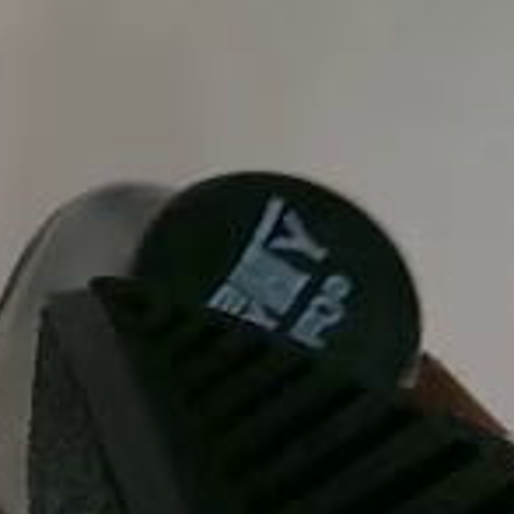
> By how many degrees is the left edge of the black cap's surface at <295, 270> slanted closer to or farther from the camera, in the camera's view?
closer by 16°
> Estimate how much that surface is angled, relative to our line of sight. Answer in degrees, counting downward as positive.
-18
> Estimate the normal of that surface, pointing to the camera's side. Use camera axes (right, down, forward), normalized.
(0.24, -0.31, -0.92)
